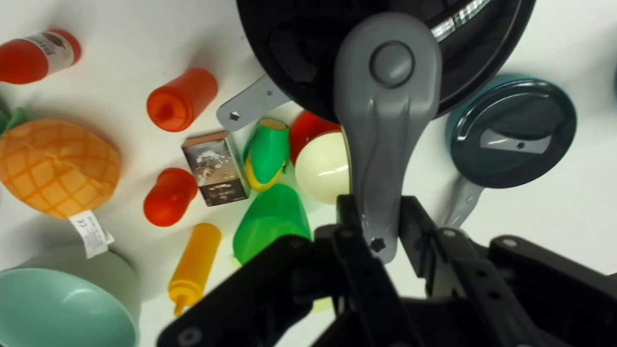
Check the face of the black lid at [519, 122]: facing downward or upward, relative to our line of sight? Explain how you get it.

Normal (right, down, forward): (-0.01, 0.49, -0.87)
Result: downward

